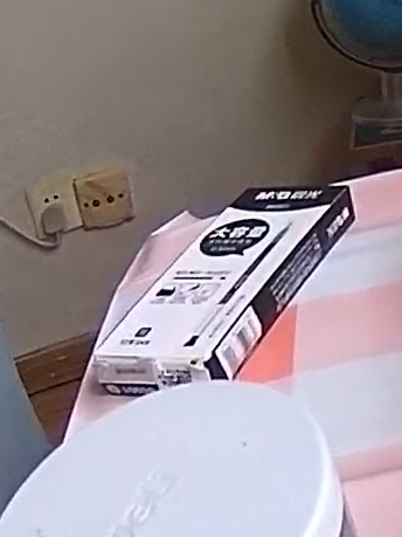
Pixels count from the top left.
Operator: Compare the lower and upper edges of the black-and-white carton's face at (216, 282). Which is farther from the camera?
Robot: The upper edge.
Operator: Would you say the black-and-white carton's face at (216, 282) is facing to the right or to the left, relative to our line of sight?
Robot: Left.
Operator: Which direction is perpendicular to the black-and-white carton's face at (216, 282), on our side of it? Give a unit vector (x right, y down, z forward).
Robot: (-0.27, -0.85, -0.45)
